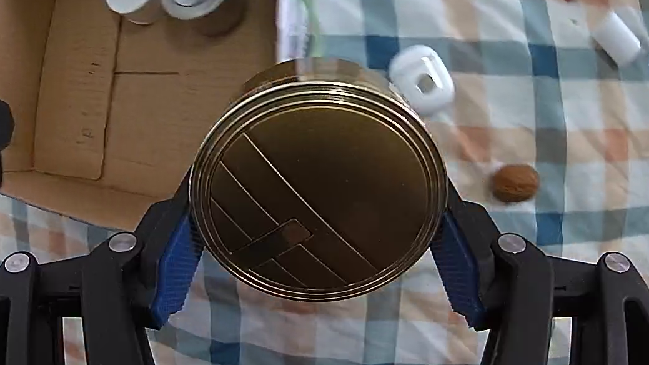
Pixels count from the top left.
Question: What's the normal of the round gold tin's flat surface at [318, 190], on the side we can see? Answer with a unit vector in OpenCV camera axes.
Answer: (0.02, 0.41, -0.91)

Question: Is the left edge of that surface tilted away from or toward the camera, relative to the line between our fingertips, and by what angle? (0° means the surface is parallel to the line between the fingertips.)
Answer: 1 degree away.

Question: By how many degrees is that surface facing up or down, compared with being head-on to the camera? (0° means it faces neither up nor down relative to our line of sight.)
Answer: 26 degrees down.

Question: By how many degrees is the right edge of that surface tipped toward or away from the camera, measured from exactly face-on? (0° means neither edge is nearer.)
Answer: 0 degrees.

